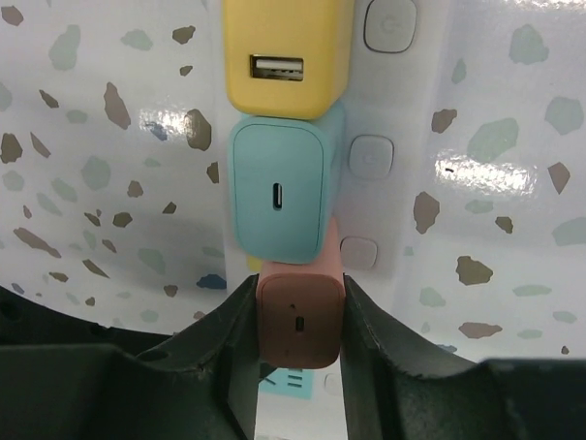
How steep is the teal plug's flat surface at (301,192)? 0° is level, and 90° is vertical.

5°

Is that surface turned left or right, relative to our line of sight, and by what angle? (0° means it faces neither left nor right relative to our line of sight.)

6° left

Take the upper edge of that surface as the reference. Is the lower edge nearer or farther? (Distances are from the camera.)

farther

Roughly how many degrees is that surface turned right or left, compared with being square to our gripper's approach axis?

6° left

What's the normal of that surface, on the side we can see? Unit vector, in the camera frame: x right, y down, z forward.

(-0.12, 0.48, -0.87)

